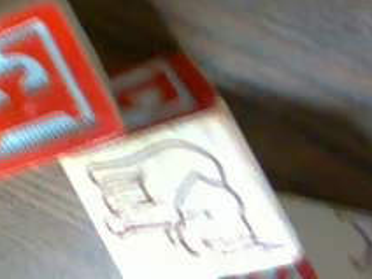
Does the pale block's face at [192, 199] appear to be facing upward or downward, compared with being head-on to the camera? Down
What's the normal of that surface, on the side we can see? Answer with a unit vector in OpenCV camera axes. (0.21, 0.45, -0.87)
